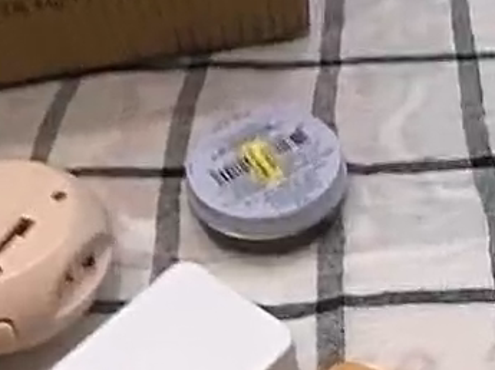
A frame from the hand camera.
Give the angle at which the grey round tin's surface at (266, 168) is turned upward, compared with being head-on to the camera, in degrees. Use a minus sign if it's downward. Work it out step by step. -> Normal (right, down, forward): [-0.13, -0.67, -0.73]
Result: 44
